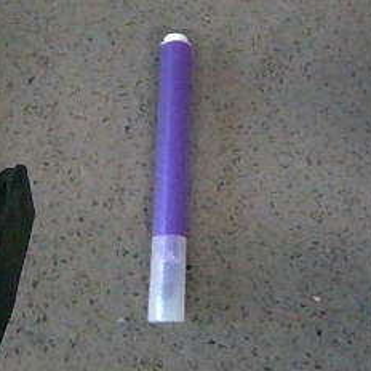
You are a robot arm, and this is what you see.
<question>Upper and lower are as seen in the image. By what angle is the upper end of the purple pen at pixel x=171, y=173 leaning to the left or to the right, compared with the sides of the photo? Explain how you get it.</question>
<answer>Ends: upper x=175, y=34; lower x=168, y=322
Result: 1° right</answer>
